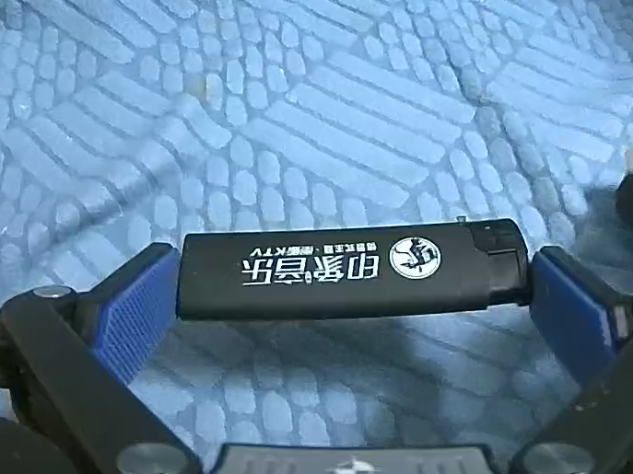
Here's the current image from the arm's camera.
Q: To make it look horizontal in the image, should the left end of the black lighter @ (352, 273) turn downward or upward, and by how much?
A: turn it 1 deg up
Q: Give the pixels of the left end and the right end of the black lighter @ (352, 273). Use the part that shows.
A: (174, 272) and (530, 266)
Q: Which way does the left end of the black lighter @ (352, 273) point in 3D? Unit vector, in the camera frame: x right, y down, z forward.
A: (-1.00, 0.01, 0.01)
